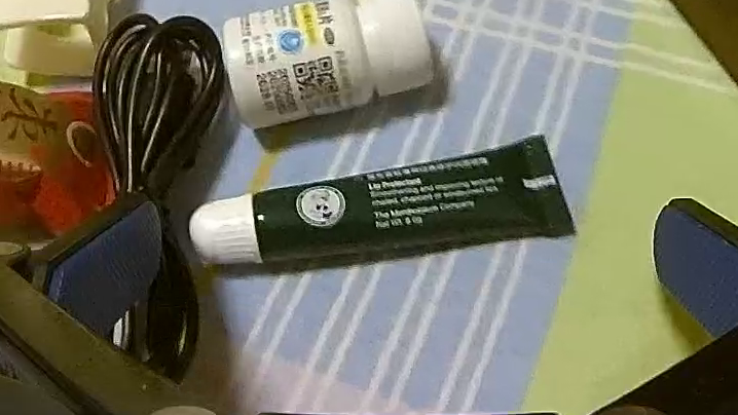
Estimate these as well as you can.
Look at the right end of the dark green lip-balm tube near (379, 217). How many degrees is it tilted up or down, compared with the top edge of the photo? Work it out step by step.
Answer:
Ends: right (566, 180); left (191, 245)
Result: 10° up
